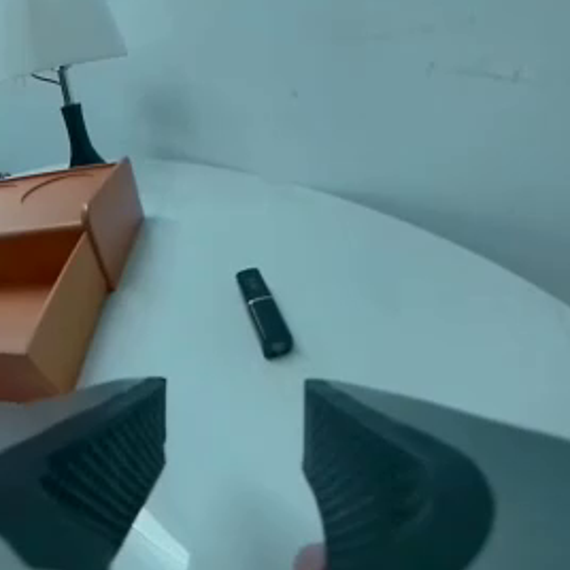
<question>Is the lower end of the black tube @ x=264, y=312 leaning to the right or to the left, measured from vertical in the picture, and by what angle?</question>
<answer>right by 23°</answer>
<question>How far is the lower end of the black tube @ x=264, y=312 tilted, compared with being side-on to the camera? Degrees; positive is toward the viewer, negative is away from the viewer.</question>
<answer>38</answer>
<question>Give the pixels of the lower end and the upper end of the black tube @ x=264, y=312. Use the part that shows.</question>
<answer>x=283, y=356 and x=246, y=269</answer>
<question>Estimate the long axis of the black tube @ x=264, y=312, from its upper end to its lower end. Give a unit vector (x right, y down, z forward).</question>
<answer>(0.36, 0.68, -0.64)</answer>
